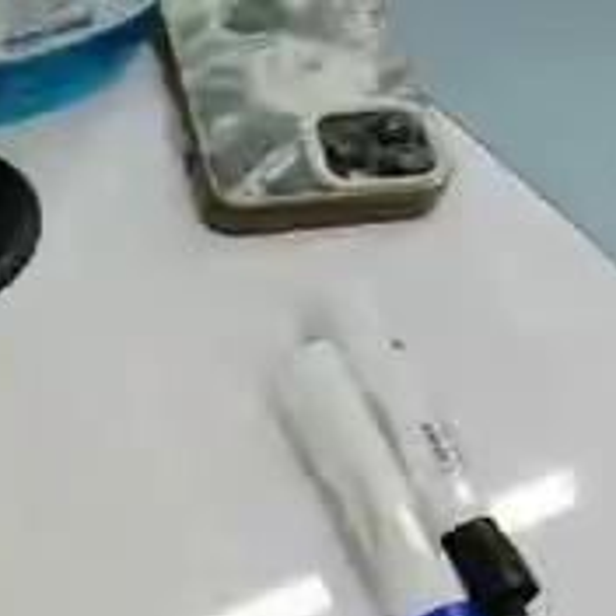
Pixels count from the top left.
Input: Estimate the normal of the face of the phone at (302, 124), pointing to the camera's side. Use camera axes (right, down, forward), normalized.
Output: x=0.29, y=-0.74, z=-0.61
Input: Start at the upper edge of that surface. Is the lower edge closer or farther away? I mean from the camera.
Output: closer
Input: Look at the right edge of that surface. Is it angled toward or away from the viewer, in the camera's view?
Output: away
